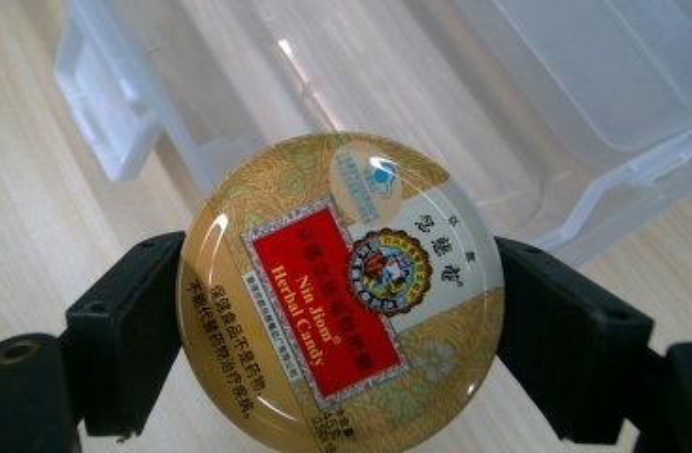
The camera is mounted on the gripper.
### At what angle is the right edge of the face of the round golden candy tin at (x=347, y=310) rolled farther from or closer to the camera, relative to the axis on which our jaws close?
2° closer to the camera

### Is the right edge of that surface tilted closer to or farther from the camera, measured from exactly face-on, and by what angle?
6° farther from the camera

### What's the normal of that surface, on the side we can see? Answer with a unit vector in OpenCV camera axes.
x=0.11, y=-0.05, z=-0.99

